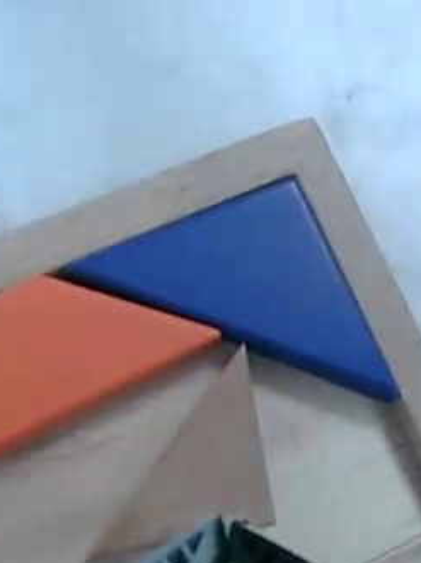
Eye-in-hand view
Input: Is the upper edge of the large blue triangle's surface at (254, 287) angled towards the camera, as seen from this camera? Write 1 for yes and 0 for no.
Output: 0
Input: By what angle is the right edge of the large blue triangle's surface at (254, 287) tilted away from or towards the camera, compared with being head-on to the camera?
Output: away by 10 deg
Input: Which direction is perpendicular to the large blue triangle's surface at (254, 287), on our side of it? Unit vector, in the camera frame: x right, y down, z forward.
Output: [0.10, -0.28, -0.95]
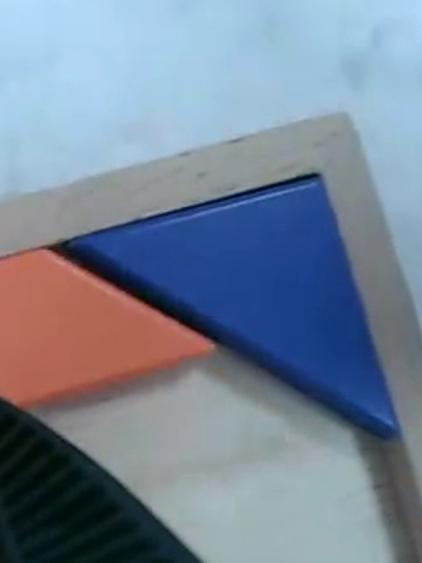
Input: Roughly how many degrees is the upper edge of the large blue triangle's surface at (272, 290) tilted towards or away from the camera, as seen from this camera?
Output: away by 2 deg
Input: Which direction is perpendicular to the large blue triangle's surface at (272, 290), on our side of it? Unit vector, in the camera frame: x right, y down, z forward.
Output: [0.36, -0.04, -0.93]
